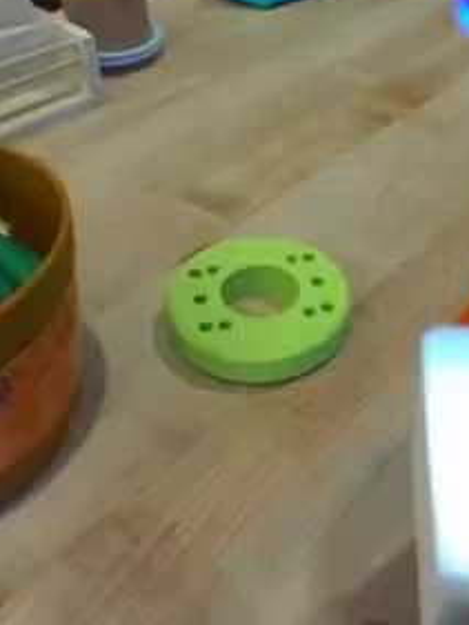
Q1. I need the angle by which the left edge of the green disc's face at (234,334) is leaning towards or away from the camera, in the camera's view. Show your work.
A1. Normal (right, down, forward): (-0.04, -0.71, -0.70)
Result: 3° away.

